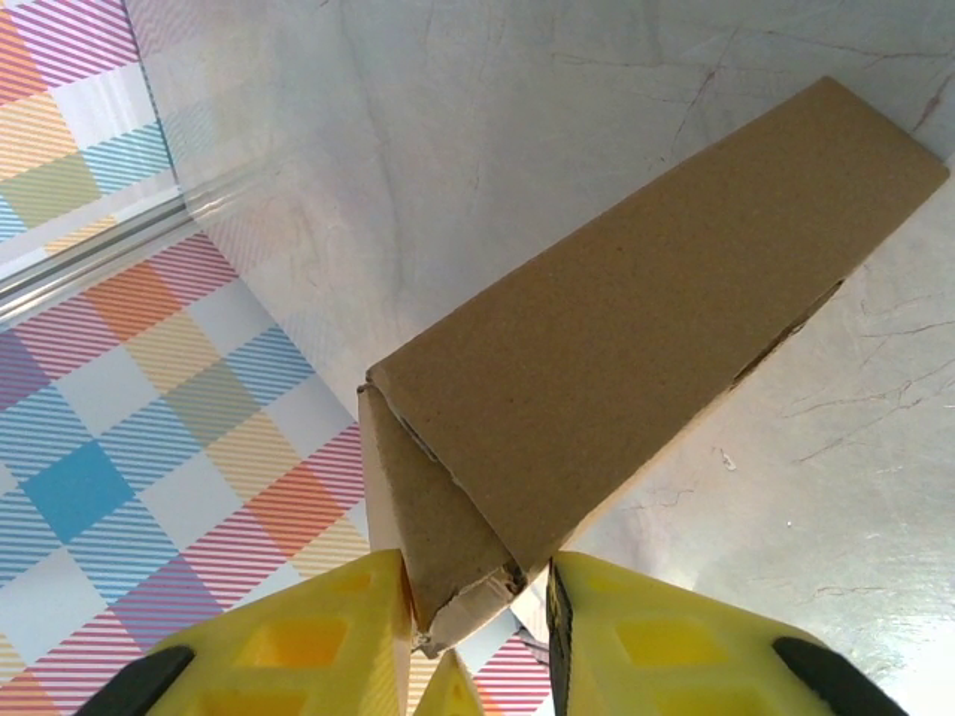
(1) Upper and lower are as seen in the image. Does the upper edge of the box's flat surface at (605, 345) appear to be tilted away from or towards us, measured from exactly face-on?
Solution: Away
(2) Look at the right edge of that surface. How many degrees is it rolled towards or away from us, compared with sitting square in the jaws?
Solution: 3 degrees away
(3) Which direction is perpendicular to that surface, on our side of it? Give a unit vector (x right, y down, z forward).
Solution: x=0.05, y=-0.49, z=-0.87
